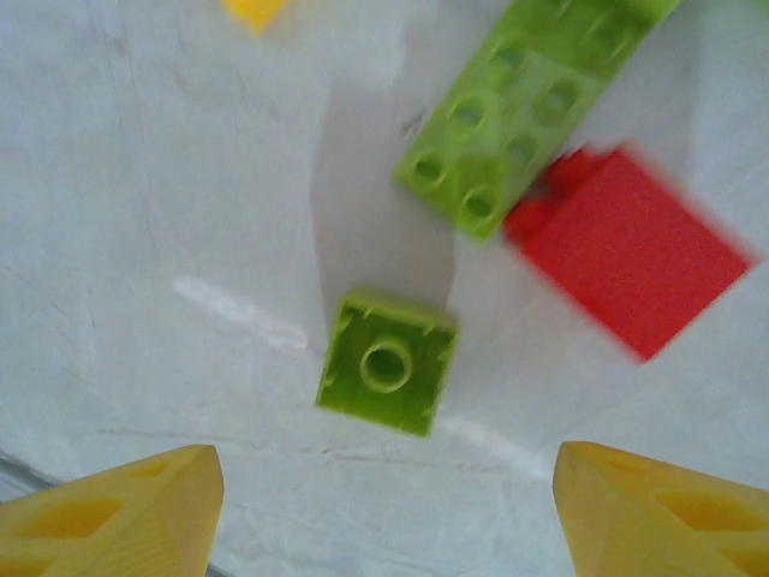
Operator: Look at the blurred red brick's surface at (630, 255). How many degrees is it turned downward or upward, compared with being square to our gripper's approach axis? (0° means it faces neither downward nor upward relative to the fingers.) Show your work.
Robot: Normal (right, down, forward): (-0.14, 0.19, -0.97)
Fingers: (-0.01, -0.44, 0.90)
Result: Upward by 15°
